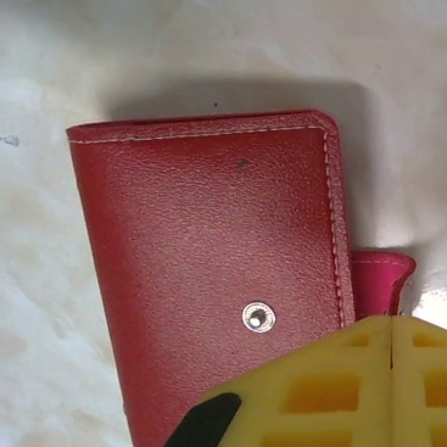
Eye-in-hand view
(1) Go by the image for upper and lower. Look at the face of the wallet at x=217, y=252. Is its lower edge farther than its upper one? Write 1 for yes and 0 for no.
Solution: 1
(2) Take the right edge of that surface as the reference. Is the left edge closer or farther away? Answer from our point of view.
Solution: farther away
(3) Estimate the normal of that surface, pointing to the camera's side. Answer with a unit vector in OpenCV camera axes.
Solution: [-0.43, 0.32, -0.85]
